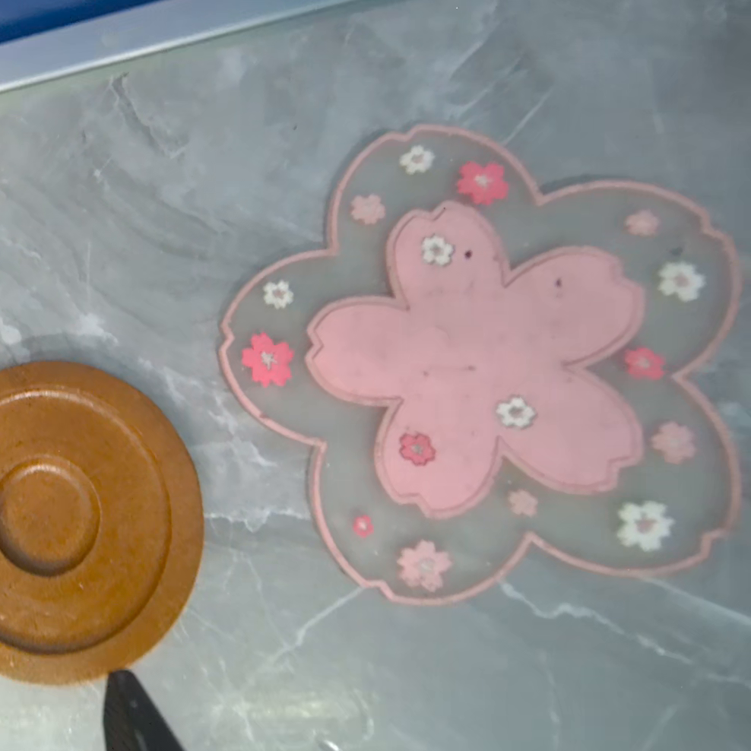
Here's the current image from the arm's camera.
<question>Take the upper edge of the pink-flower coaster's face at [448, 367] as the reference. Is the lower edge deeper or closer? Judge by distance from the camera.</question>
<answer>Closer.</answer>
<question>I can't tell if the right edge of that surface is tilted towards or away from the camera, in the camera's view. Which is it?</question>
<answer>Away.</answer>
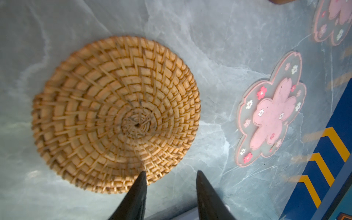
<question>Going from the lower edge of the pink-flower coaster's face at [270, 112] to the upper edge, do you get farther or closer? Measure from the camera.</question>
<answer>Closer.</answer>
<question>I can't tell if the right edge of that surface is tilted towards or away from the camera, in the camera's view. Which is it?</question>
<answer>Away.</answer>
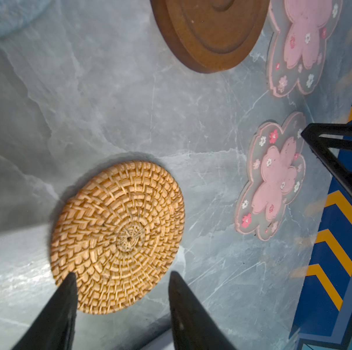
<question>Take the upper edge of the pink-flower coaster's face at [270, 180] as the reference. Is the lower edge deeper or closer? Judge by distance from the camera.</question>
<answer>Deeper.</answer>
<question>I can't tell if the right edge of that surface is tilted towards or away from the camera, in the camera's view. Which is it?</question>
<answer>Away.</answer>
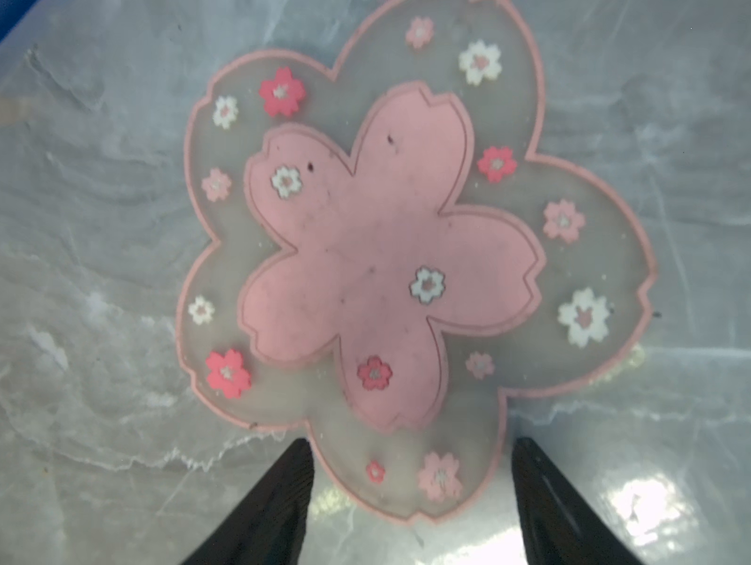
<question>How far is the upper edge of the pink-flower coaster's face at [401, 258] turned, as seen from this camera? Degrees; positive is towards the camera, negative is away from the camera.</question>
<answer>0</answer>
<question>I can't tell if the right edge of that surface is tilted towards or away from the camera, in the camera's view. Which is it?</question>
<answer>Towards.</answer>
